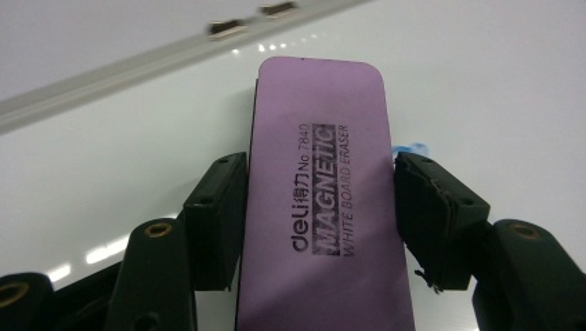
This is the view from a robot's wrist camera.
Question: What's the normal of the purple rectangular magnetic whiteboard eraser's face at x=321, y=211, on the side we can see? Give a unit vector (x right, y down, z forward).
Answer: x=0.07, y=-0.42, z=-0.91

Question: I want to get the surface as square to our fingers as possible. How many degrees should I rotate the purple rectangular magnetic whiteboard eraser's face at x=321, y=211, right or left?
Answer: Turn it 5° left.

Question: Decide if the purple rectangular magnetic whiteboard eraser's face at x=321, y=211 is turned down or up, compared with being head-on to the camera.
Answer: Up.

